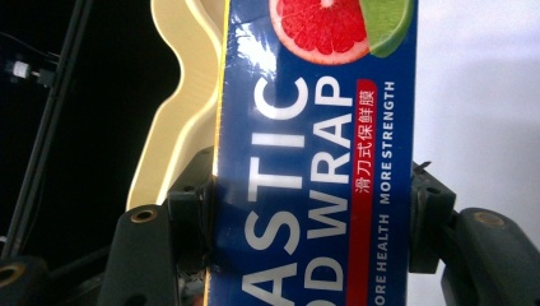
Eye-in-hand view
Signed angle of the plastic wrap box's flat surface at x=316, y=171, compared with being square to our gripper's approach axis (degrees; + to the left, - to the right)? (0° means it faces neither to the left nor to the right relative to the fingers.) 5
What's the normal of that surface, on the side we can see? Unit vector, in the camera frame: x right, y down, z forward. x=-0.07, y=-0.03, z=-1.00
